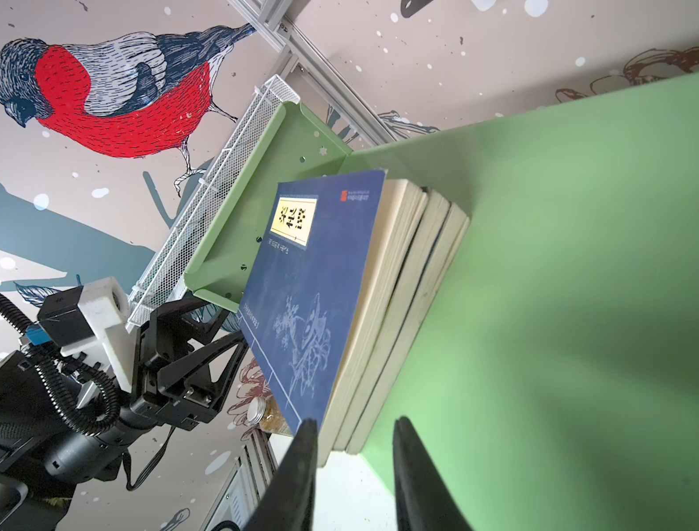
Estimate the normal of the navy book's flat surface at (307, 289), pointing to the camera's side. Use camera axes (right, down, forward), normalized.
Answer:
(-0.81, -0.24, -0.53)
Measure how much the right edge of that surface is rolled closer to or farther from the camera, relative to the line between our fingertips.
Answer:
Closer by 54 deg.
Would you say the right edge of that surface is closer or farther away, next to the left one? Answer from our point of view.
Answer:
Closer.
